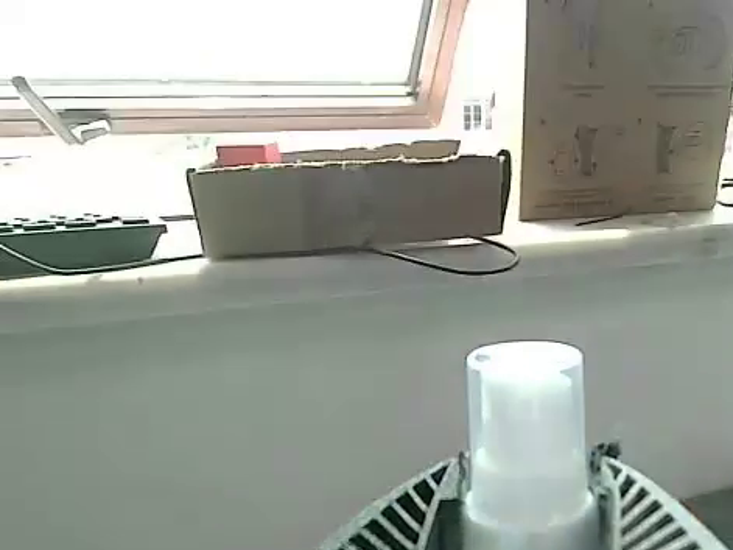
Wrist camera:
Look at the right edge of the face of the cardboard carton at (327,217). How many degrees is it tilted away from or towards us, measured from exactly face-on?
Towards by 4°
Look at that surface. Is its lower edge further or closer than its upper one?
Further
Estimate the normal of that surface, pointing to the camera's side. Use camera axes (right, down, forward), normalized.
(-0.02, 0.33, -0.94)
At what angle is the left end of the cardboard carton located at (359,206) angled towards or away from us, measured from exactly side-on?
Away by 3°
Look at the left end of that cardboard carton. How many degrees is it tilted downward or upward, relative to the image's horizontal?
Down by 6°
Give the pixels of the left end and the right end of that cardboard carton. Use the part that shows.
(195,224) and (512,190)
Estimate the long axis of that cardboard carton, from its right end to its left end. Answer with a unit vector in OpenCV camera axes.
(-0.99, 0.13, 0.05)
